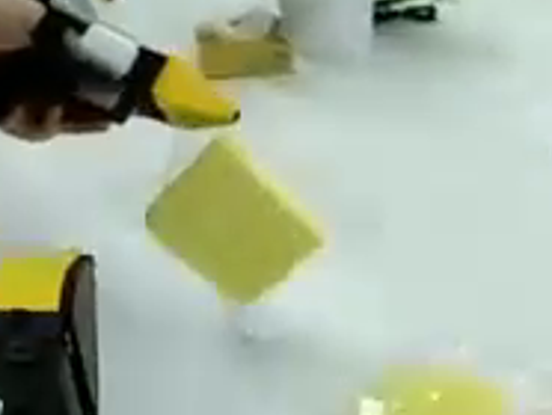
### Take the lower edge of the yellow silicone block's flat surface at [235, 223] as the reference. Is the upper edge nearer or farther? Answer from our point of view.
Nearer

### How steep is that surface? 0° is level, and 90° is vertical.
74 degrees

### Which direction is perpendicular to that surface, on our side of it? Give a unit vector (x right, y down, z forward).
[-0.03, 0.27, -0.96]

